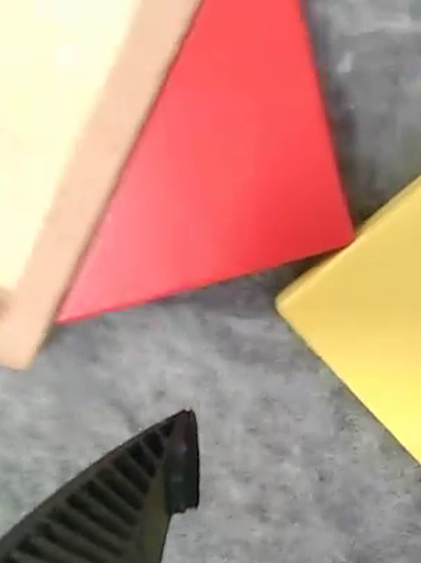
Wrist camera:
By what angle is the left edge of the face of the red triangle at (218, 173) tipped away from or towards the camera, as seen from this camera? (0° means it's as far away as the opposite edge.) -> away from the camera by 6°
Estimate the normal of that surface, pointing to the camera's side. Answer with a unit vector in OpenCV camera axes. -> (-0.11, 0.29, -0.95)
